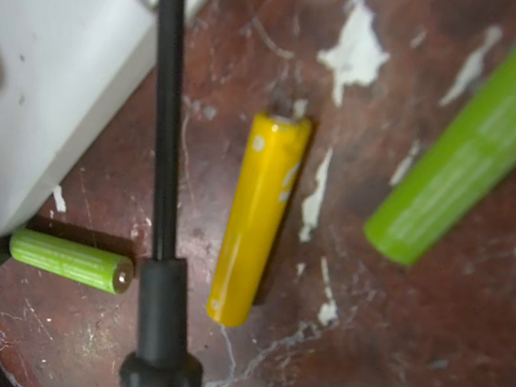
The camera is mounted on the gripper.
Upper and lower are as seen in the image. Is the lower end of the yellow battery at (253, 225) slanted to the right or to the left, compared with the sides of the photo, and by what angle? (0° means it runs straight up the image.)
17° left.
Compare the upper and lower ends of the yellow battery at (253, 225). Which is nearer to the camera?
Upper.
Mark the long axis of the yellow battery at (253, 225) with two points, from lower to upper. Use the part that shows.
(223, 325) and (286, 114)
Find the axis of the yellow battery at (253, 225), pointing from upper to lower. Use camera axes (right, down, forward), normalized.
(-0.25, 0.89, 0.38)
